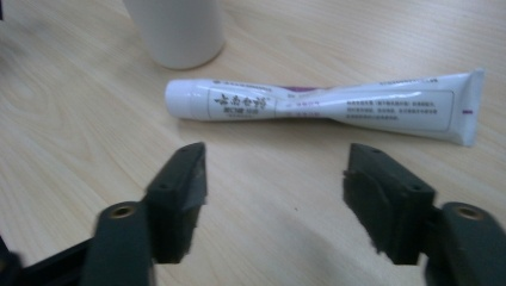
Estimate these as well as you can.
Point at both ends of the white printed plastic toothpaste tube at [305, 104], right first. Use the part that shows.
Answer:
[478, 109] and [165, 100]
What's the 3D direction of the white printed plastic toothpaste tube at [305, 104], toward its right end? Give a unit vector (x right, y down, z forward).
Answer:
x=0.99, y=0.05, z=-0.13
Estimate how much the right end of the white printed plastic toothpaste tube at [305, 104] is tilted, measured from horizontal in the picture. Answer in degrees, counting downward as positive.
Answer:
2
